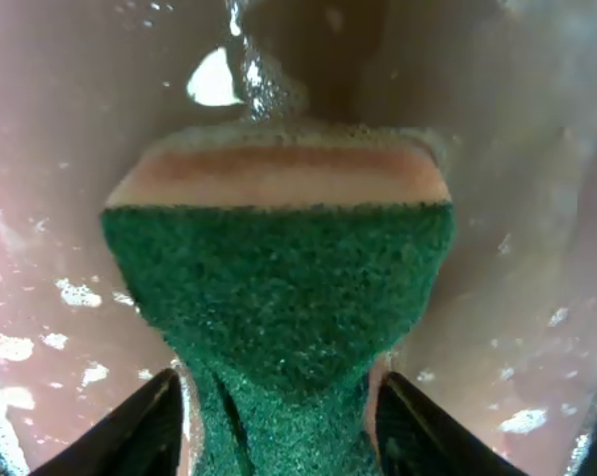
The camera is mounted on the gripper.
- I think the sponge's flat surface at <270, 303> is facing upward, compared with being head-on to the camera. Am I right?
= No.
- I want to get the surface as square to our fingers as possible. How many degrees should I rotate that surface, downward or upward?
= Turn it 1° up.
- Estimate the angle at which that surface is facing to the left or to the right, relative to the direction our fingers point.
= 0°.
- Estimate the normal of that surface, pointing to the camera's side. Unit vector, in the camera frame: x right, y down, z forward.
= x=0.03, y=0.43, z=-0.90
